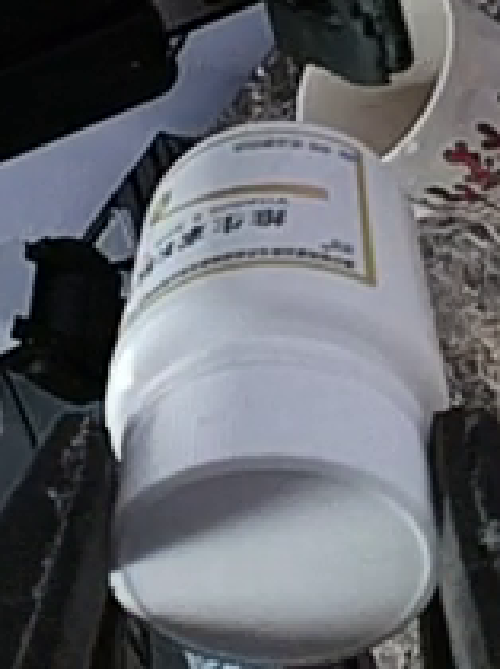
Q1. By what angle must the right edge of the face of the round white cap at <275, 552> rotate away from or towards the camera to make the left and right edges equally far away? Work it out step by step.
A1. Normal (right, down, forward): [-0.03, 0.58, -0.81]
Result: Turn it 1° away from the camera.

